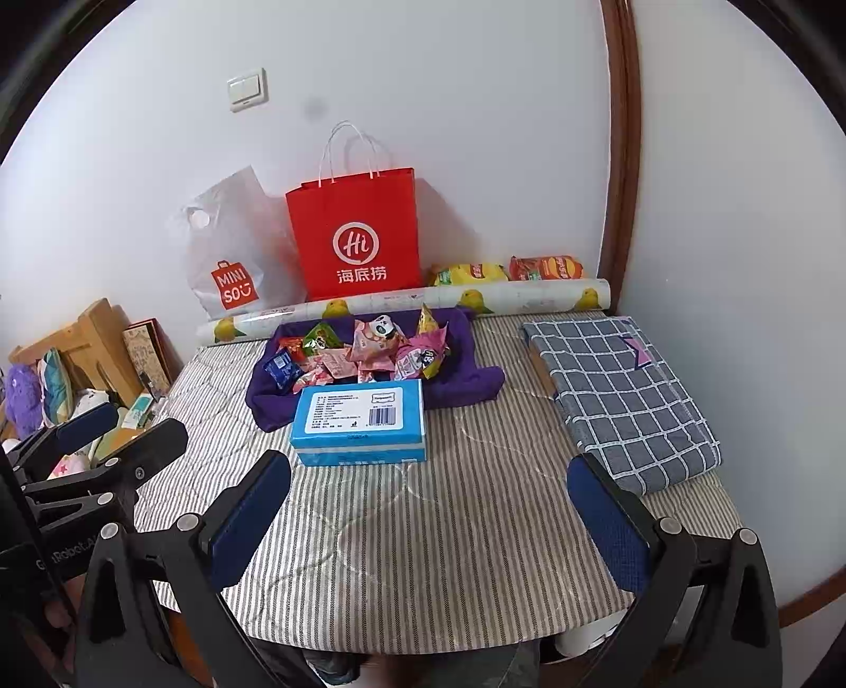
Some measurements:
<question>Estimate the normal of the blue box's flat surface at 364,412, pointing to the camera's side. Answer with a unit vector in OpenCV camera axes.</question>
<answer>[-0.06, -0.78, -0.63]</answer>
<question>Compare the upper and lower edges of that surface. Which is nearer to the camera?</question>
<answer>the lower edge</answer>
